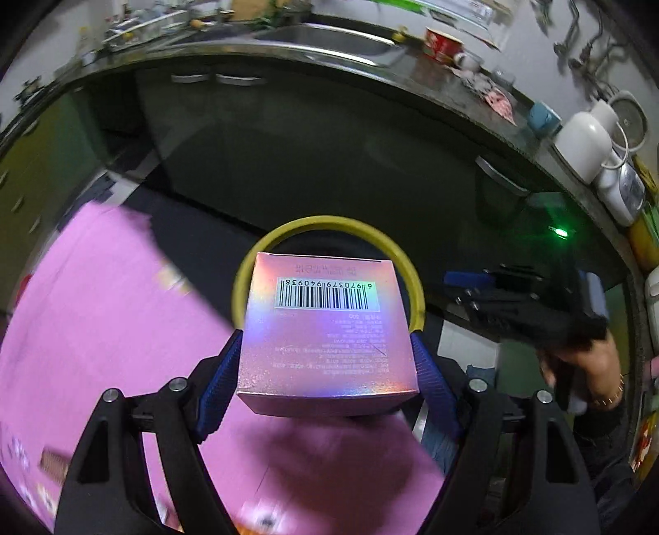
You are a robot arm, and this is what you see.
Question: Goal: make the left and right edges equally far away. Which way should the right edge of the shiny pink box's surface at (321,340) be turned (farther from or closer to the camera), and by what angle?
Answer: Turn it 5° closer to the camera

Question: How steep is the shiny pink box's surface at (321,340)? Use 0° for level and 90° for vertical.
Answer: 5°

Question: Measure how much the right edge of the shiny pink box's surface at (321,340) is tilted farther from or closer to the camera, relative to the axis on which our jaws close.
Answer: 6° farther from the camera

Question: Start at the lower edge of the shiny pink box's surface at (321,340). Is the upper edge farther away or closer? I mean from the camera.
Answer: Farther away

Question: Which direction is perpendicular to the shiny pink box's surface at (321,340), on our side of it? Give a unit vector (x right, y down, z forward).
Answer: (0.12, -0.51, -0.85)

